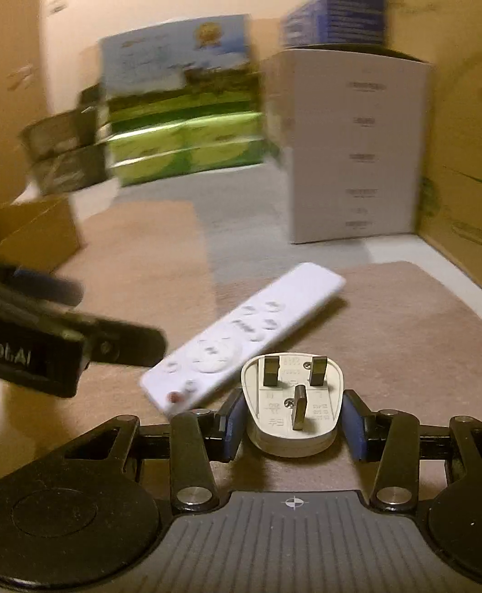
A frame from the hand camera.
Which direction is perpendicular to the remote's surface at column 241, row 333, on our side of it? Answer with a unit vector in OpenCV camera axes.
(-0.13, -0.74, -0.66)

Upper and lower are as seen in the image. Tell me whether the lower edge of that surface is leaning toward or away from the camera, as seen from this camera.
toward

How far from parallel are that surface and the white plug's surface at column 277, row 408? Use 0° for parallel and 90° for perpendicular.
8°

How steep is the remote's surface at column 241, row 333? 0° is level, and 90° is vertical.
6°

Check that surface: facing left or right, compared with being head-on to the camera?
left

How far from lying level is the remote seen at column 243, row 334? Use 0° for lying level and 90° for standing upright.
5°

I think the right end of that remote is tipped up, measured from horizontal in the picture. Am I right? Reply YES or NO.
YES

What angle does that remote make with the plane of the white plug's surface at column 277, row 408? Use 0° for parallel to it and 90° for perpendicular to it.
8°

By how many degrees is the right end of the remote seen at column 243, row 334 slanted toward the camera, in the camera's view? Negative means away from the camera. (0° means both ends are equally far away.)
-24

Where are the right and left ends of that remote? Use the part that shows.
column 334, row 266 and column 153, row 403

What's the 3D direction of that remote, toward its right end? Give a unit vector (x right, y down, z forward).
(0.75, -0.51, 0.42)

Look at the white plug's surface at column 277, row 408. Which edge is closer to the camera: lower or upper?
lower

